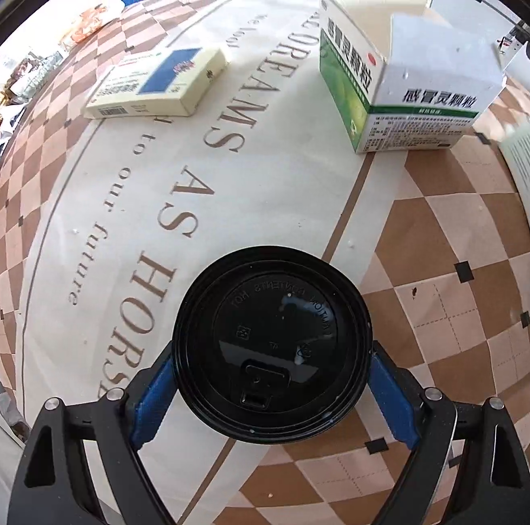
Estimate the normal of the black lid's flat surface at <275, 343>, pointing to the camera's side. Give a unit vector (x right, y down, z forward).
[-0.05, -0.18, -0.98]
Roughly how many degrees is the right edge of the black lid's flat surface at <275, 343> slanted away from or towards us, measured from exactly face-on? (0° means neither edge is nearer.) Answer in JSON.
{"direction": "towards", "degrees": 1}
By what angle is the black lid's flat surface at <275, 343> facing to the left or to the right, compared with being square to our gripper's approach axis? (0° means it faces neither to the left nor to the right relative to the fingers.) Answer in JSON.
{"direction": "left", "degrees": 2}
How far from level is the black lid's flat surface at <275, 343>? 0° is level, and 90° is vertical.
6°
